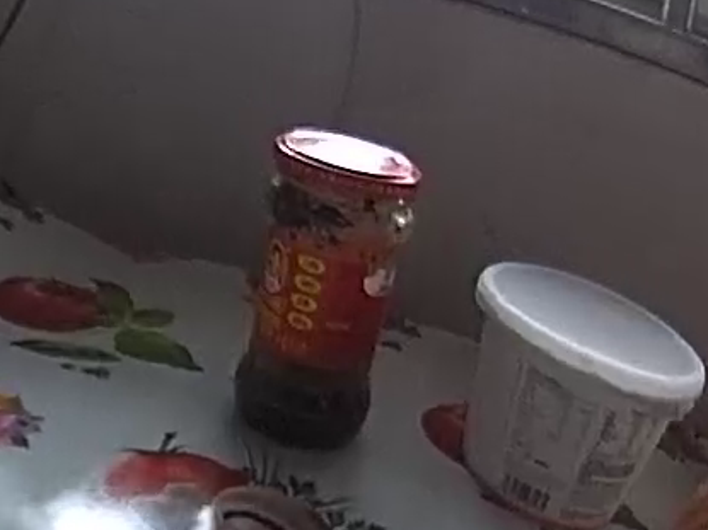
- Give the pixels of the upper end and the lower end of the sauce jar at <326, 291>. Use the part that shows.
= <355, 135> and <291, 448>
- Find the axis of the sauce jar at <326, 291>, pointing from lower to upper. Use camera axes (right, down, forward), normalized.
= (0.22, -0.92, -0.32)
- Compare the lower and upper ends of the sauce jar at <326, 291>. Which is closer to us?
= upper
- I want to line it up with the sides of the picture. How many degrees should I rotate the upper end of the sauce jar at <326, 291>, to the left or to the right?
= turn it left by 11 degrees
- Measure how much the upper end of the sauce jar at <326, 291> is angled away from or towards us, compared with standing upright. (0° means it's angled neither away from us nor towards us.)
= away by 1 degree
